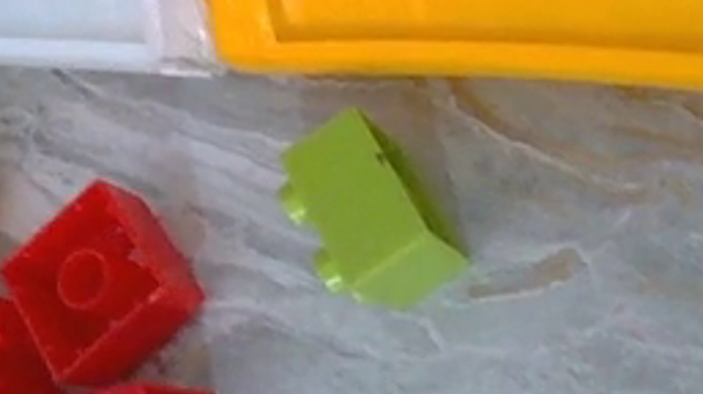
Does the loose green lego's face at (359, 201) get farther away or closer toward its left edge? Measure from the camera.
farther away
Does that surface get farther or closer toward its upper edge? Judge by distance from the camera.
farther
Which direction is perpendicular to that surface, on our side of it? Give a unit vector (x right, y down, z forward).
x=-0.34, y=-0.24, z=-0.91
